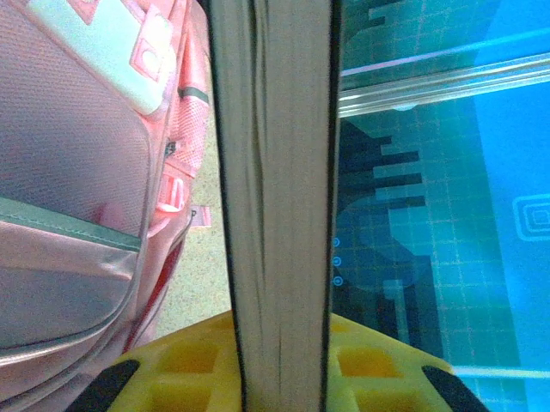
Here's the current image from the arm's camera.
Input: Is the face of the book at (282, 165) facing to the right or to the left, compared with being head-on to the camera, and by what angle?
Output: 6 deg left
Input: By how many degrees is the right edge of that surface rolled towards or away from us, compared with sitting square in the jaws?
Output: 6 deg towards
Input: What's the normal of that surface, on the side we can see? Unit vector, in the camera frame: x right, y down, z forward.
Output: (-0.13, 0.18, -0.97)
